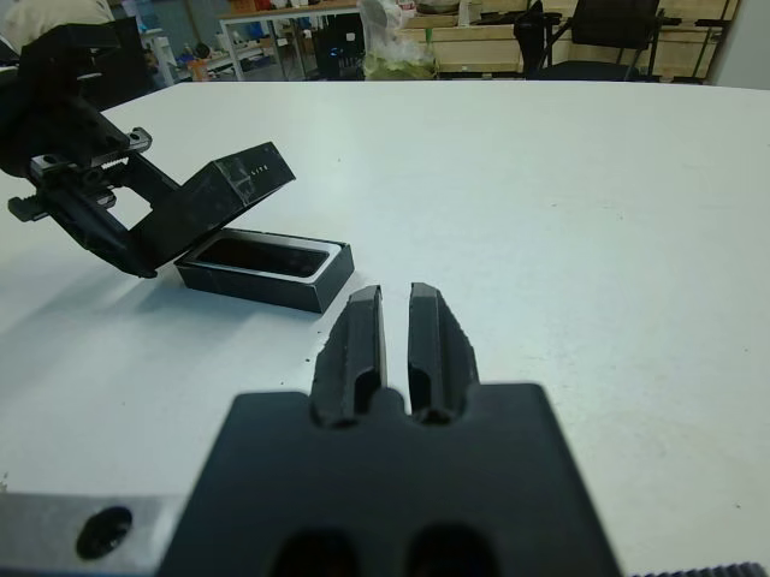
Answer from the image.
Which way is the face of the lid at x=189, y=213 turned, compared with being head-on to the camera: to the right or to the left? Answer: left
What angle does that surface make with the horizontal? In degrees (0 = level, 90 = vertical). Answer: 73 degrees
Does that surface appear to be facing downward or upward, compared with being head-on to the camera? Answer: down
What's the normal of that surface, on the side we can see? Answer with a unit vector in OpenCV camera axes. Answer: x=-0.29, y=0.40, z=-0.87
